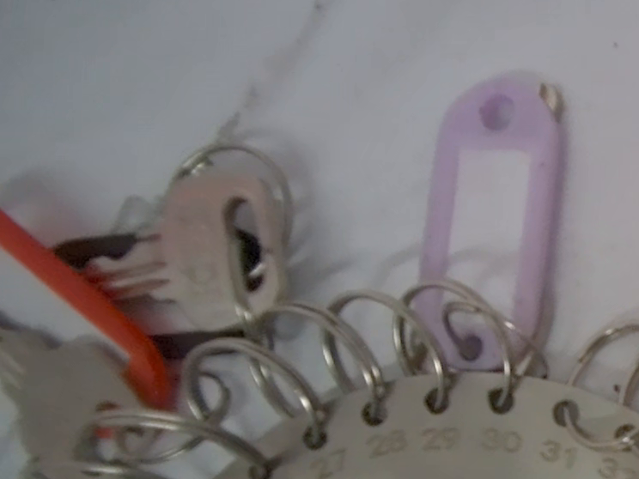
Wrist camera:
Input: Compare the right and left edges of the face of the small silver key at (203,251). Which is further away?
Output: the left edge
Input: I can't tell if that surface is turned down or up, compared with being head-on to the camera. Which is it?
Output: up
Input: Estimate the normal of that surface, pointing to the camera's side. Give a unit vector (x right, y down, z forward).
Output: x=-0.71, y=-0.24, z=-0.66
